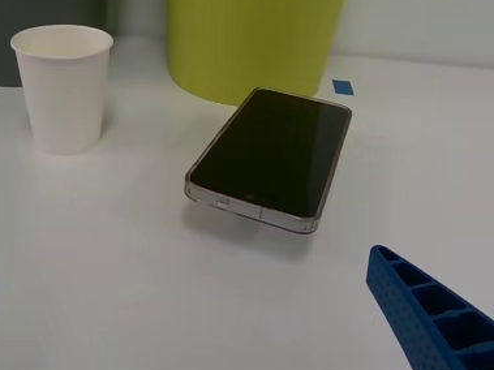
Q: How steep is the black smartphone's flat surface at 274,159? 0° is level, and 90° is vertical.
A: 1°
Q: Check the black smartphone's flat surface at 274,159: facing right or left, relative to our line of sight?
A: Right
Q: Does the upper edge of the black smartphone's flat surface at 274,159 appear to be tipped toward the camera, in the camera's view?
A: No
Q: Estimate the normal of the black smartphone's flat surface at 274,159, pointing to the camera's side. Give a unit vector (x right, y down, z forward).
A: x=0.14, y=-0.81, z=-0.56
